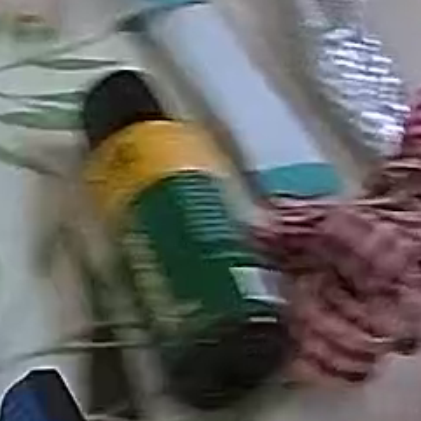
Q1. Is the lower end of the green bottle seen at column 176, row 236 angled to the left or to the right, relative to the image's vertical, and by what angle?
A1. To the right by 24 deg.

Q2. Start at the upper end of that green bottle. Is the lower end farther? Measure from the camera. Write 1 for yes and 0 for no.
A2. 0

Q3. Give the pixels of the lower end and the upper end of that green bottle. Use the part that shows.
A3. column 244, row 397 and column 102, row 78

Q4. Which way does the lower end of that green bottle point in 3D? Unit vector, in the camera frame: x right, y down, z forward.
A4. (0.35, 0.69, -0.63)

